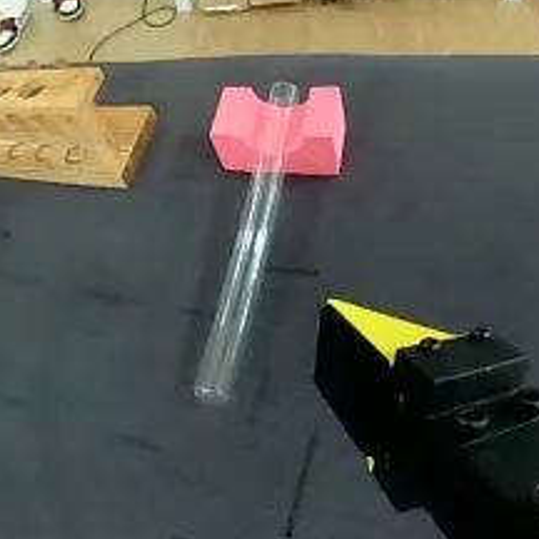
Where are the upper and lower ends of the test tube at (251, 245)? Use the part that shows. (286, 82) and (207, 404)
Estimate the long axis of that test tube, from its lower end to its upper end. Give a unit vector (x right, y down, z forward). (0.21, -0.94, 0.26)
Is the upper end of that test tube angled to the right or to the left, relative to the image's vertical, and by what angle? 14° right
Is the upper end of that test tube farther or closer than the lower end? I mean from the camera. farther
